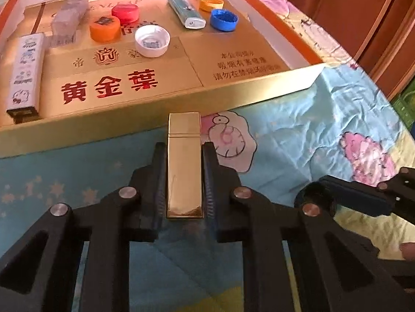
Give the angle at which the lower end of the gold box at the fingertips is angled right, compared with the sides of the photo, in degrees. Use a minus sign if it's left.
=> -1
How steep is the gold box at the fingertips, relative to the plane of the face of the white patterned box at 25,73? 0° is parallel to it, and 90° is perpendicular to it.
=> 4 deg
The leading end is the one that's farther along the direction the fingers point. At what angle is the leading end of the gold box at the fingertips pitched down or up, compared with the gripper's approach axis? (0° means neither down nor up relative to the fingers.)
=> up by 37 deg
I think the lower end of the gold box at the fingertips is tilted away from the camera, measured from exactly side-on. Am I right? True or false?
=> false
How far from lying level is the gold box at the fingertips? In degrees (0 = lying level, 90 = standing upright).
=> 2 deg
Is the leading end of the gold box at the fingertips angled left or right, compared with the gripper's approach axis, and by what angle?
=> right by 1 deg
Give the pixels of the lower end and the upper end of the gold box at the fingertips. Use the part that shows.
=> 183,218 and 185,112
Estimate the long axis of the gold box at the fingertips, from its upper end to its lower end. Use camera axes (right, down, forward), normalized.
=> (0.03, 0.93, -0.37)
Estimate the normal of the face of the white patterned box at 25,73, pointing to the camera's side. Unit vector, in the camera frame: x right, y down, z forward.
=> (0.28, -0.30, -0.91)
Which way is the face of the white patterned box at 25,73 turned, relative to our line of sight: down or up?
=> up
